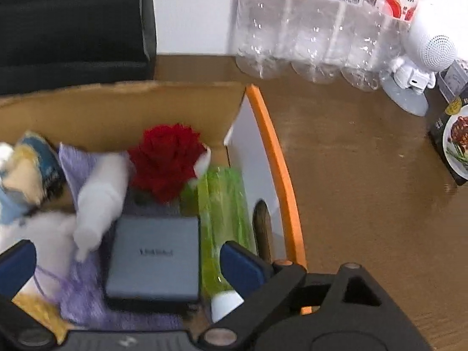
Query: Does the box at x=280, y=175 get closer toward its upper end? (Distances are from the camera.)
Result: No
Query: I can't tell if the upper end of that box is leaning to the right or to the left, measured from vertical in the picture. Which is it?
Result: Left
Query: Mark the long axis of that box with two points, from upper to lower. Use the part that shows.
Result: x=251, y=84 and x=300, y=269
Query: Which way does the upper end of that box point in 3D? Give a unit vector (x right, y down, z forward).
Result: (-0.15, -0.83, 0.54)
